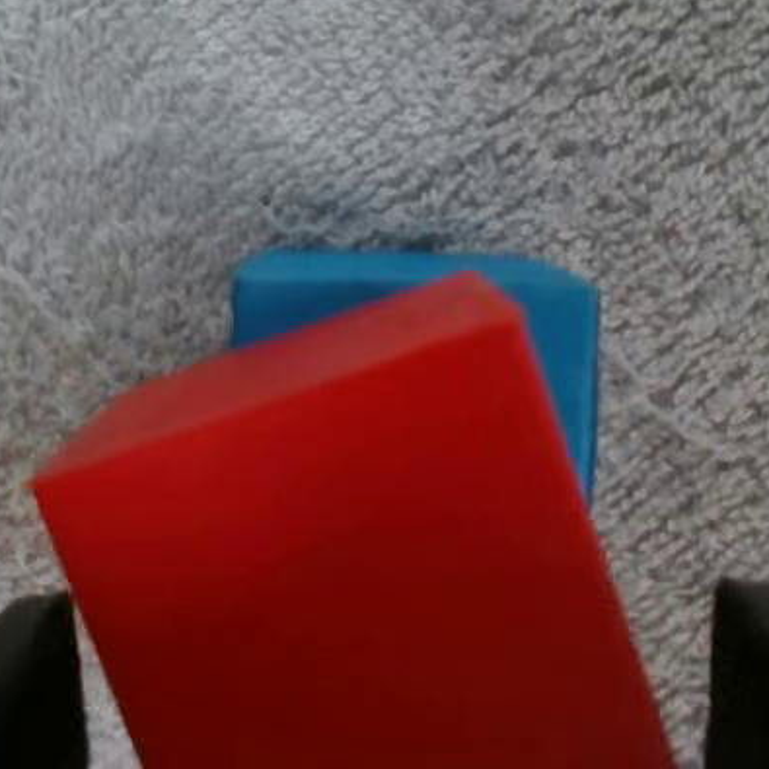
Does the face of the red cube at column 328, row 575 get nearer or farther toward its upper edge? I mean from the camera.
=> nearer
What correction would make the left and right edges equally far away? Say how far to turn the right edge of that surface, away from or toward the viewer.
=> turn it toward the viewer by 7°
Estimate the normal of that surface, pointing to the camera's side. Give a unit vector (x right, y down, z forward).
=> [0.16, 0.18, -0.97]
